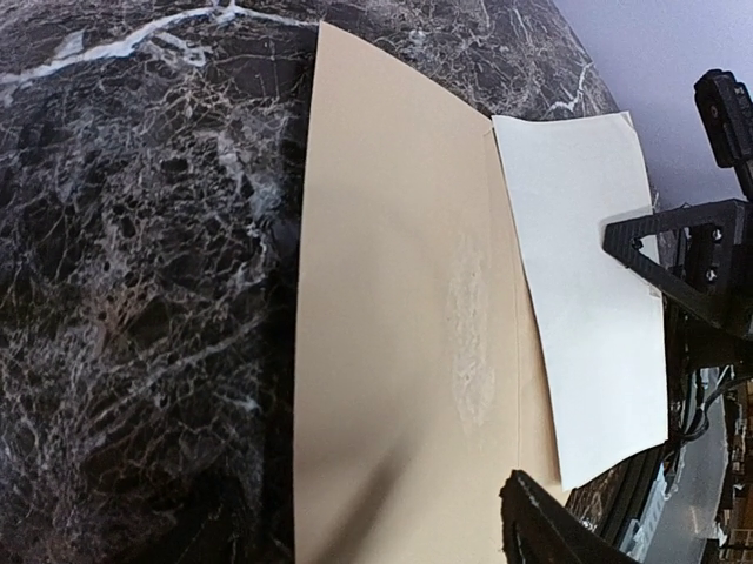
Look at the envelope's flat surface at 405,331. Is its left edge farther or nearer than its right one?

Nearer.

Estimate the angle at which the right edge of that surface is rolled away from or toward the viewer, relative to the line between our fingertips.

Away by 35 deg.

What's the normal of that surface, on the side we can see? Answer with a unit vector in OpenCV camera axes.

x=0.58, y=-0.18, z=-0.79

